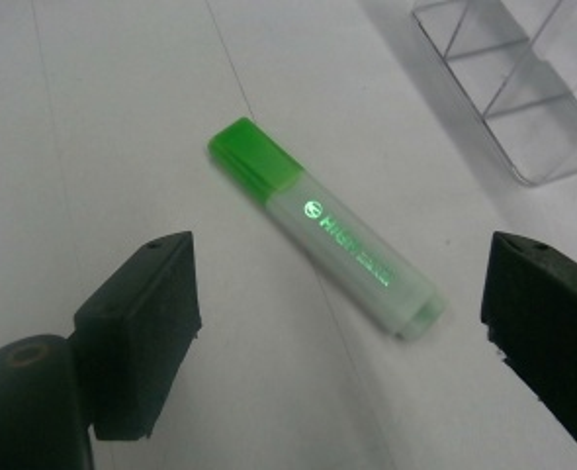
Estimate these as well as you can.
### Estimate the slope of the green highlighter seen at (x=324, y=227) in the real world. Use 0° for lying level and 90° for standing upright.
0 degrees

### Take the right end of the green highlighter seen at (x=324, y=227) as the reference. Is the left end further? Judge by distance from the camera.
yep

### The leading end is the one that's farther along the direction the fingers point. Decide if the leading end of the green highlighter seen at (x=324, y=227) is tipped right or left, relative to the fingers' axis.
left

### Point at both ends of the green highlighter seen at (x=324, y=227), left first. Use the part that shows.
(x=221, y=129) and (x=428, y=327)

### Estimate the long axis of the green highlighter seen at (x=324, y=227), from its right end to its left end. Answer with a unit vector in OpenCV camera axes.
(-0.68, -0.68, 0.27)

